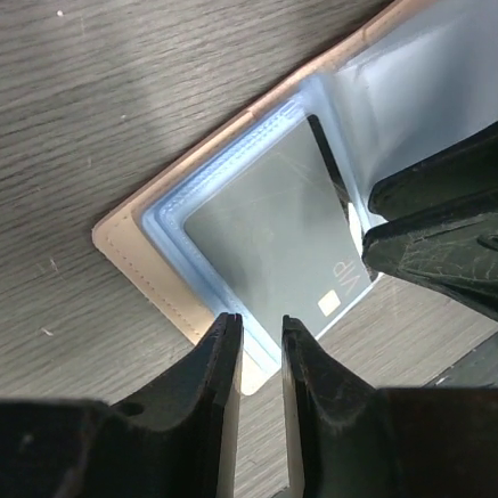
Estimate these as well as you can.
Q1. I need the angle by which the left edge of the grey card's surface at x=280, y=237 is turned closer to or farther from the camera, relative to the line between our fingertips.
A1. 31° closer

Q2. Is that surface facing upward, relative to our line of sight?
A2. no

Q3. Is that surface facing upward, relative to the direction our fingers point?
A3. yes

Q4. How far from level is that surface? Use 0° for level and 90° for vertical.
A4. 2°

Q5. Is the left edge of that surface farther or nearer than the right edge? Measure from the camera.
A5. nearer

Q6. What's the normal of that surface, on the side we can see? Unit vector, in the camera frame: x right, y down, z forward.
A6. (0.49, 0.41, -0.77)

